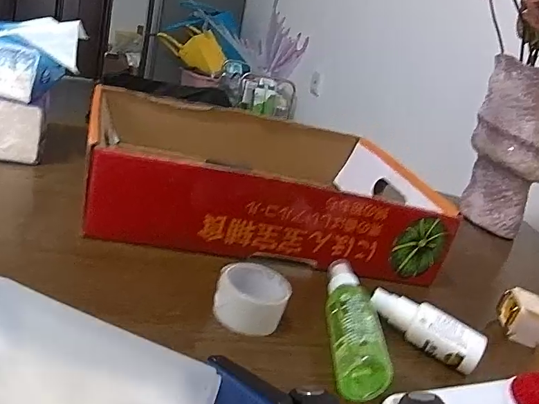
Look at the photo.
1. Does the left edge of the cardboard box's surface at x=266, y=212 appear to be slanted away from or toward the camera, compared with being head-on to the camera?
toward
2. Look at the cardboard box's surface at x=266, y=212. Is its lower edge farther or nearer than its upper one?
farther
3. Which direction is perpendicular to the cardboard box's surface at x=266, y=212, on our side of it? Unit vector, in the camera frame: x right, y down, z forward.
[0.26, 0.45, -0.86]
